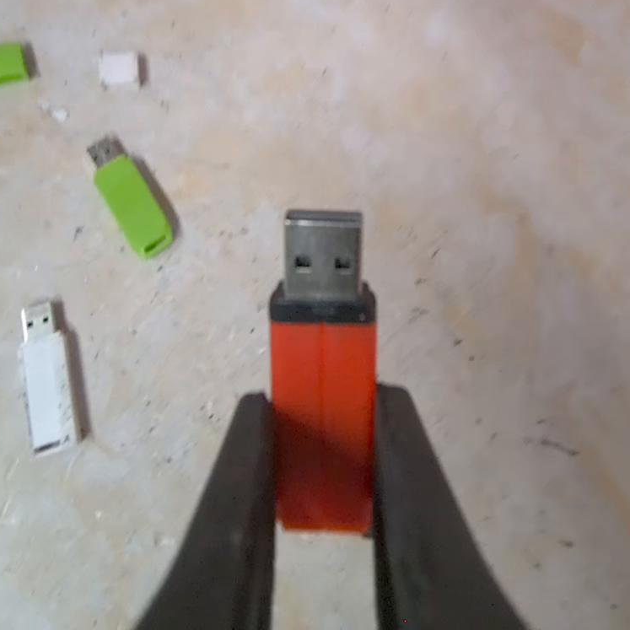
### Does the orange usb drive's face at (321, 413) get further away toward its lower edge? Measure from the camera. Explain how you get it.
Normal (right, down, forward): (0.00, 0.49, -0.87)
Result: Yes

